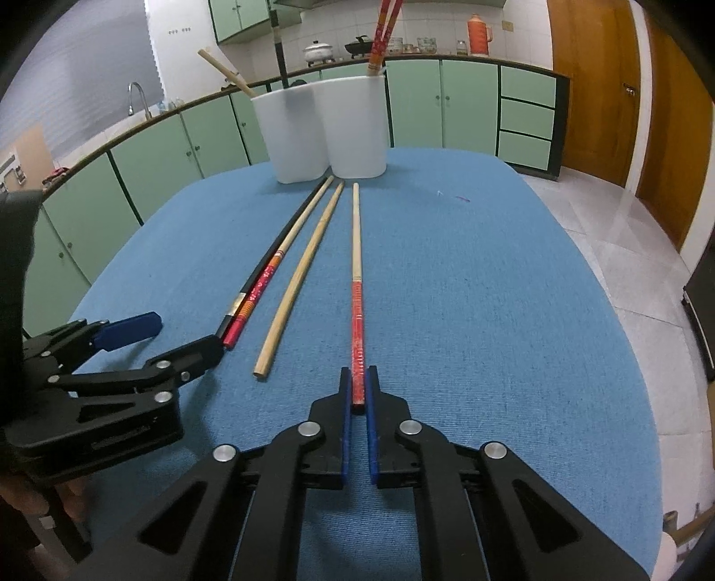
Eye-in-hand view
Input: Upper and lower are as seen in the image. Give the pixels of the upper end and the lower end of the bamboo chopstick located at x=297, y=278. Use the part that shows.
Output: x=343, y=182 and x=258, y=378
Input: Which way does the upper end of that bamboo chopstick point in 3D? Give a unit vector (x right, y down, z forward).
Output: (0.15, -0.70, 0.70)
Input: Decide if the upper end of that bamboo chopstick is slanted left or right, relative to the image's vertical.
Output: Right.
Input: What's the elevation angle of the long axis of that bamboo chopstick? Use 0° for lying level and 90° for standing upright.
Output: 0 deg.
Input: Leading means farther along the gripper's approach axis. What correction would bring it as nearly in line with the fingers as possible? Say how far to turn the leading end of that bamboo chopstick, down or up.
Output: Turn it down by 33 deg.
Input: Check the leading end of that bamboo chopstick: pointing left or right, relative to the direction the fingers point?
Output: Right.
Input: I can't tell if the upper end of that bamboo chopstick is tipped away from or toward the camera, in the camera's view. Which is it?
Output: Away from the camera.
